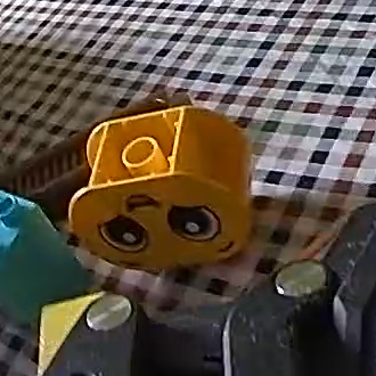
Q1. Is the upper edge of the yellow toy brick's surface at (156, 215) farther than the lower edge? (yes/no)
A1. no

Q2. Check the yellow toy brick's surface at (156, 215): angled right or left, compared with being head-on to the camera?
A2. left

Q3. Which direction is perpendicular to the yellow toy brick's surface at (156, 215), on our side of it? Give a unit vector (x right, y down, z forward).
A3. (-0.14, 0.69, -0.71)

